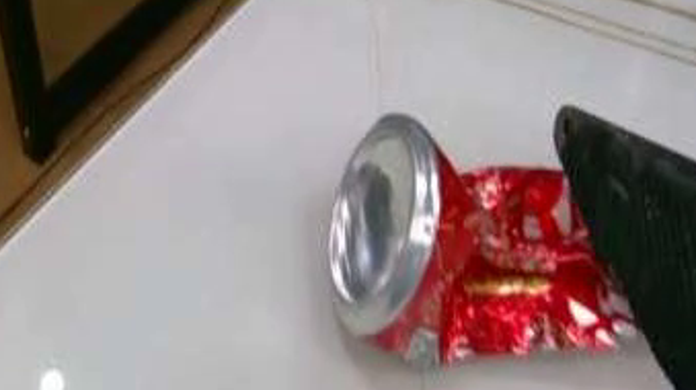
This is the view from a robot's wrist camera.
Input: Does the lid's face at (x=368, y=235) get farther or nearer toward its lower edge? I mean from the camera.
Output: nearer
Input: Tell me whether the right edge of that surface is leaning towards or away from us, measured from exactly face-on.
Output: towards
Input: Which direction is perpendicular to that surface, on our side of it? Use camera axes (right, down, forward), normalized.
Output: [-0.78, -0.24, -0.57]
